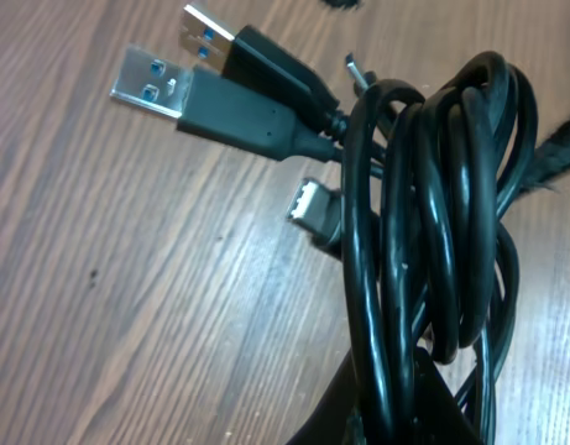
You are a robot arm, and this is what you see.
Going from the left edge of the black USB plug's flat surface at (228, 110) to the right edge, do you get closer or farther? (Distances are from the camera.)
Farther

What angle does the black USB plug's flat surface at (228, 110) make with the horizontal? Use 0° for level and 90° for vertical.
33 deg

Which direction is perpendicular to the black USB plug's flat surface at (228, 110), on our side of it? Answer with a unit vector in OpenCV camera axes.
[0.40, -0.02, -0.92]

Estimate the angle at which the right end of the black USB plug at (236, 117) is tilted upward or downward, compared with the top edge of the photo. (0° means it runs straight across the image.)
Down by 20 deg

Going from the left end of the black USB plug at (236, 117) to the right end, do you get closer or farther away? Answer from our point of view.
Farther away

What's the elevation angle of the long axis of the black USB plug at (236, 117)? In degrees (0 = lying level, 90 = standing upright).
33 deg

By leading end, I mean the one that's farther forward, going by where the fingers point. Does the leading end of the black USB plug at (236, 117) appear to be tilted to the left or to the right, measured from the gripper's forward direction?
Right

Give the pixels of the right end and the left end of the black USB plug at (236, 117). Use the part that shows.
(333, 153) and (116, 73)

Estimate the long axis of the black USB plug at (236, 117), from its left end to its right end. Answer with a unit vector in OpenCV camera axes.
[0.89, 0.21, 0.40]

